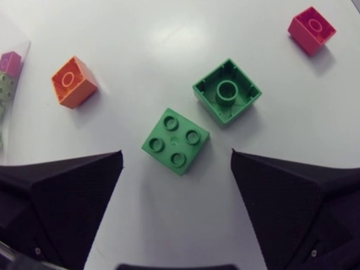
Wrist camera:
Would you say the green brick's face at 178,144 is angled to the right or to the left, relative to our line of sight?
left

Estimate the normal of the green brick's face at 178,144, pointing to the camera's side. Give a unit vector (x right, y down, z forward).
[-0.14, -0.13, -0.98]

